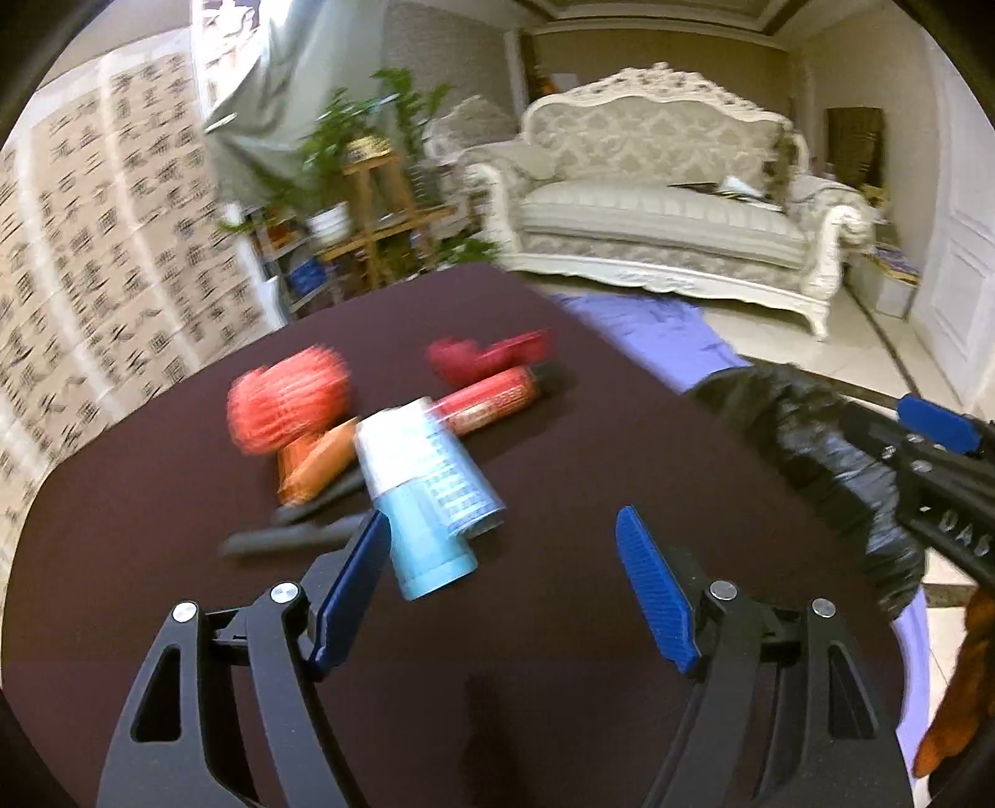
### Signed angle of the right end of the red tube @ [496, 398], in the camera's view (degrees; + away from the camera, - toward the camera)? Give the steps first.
Ends: right [553, 372]; left [438, 423]
Axis, left to right (right, down, forward): [0.84, -0.38, 0.38]
Result: 23

